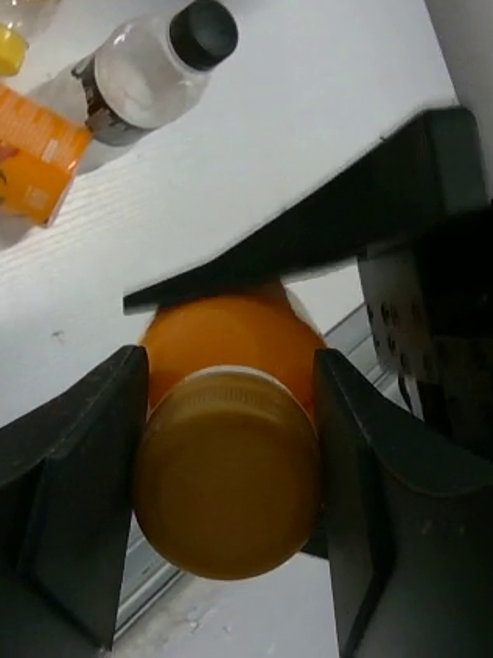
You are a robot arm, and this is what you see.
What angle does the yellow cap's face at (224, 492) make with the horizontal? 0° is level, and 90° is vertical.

36°

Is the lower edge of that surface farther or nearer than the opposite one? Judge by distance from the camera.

farther

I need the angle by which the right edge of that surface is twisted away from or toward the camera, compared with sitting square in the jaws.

away by 3°

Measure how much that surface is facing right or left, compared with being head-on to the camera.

right by 1°

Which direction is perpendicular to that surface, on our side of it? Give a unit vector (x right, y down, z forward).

[0.04, 0.09, -0.99]

